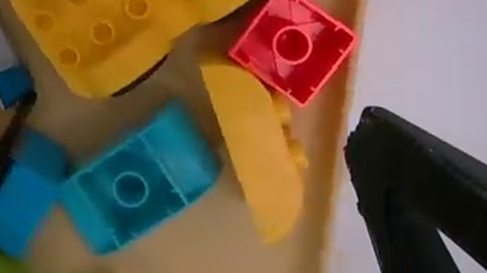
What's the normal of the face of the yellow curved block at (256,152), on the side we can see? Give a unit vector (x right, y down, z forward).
x=0.07, y=0.33, z=-0.94
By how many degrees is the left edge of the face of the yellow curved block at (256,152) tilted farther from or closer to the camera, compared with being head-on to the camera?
6° closer to the camera
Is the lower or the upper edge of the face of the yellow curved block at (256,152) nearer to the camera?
the upper edge
